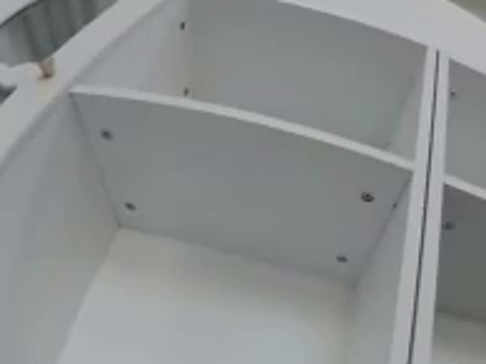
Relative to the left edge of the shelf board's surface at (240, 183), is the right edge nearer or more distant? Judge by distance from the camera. nearer
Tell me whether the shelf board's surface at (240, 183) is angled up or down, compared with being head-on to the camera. down
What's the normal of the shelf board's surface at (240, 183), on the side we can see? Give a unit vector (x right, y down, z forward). x=-0.32, y=0.66, z=-0.68
